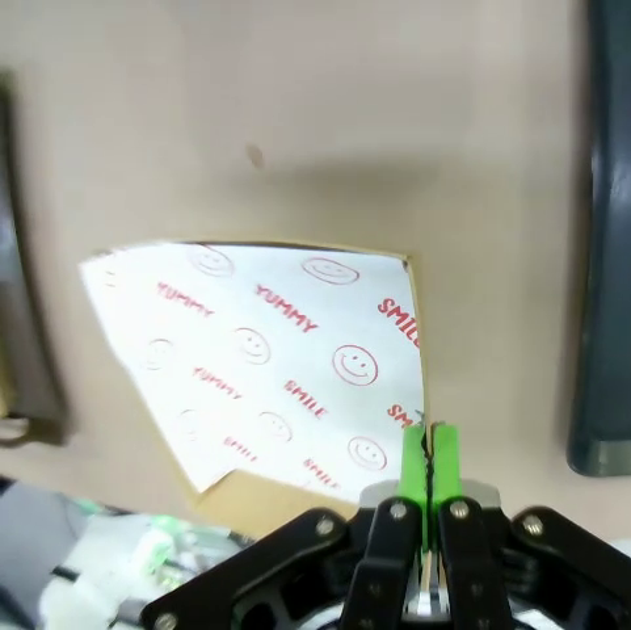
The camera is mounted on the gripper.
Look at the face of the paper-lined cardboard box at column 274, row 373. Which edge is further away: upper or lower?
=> the lower edge
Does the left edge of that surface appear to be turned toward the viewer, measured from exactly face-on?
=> no
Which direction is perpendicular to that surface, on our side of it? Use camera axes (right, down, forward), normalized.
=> [-0.36, 0.47, -0.81]
